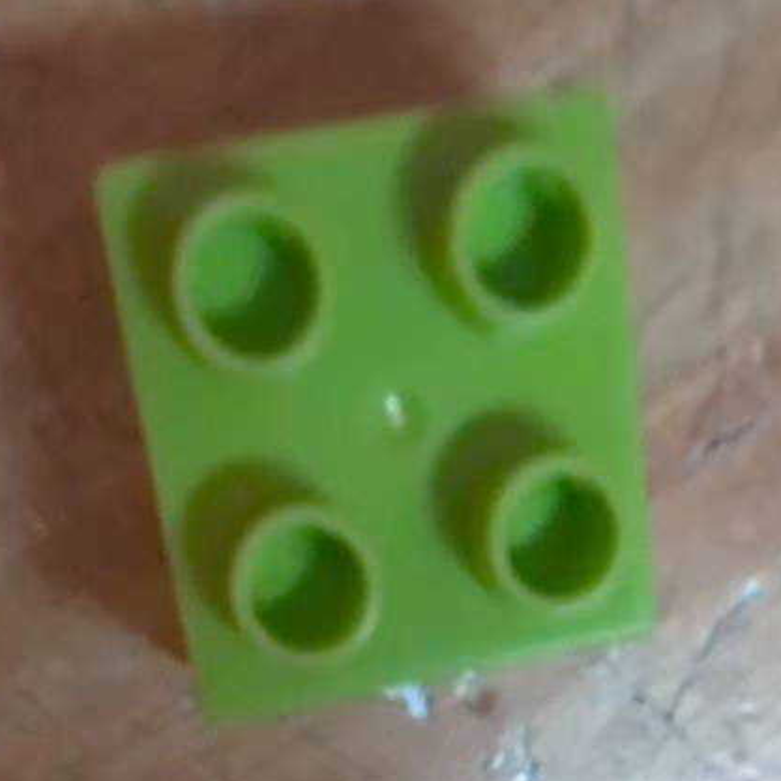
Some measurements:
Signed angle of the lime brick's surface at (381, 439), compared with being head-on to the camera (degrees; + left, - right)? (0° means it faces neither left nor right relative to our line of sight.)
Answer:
-11
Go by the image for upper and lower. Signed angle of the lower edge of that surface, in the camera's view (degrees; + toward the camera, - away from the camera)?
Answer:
2
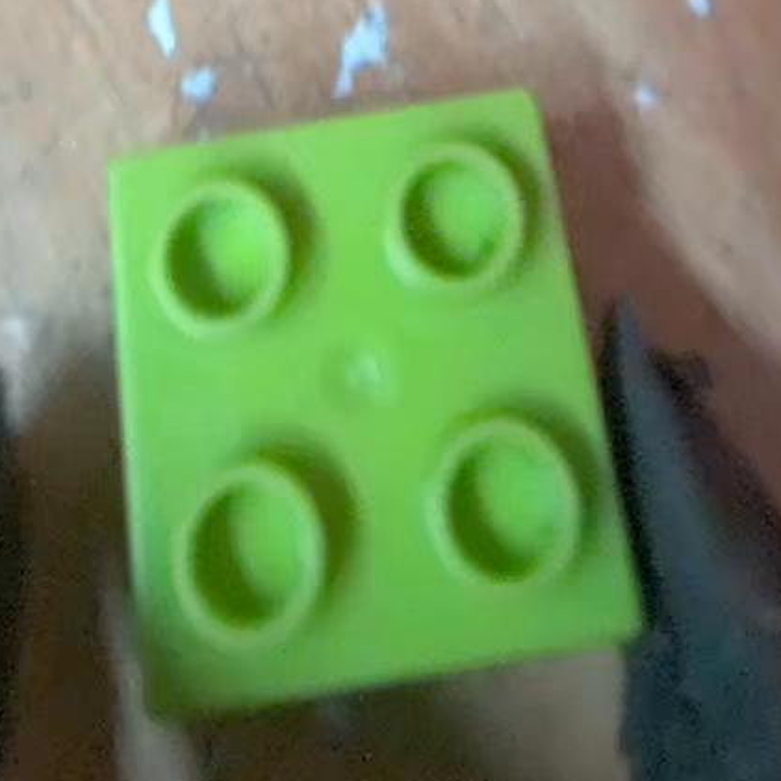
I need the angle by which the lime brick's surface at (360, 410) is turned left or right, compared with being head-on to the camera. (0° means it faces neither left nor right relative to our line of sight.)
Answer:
0 degrees.
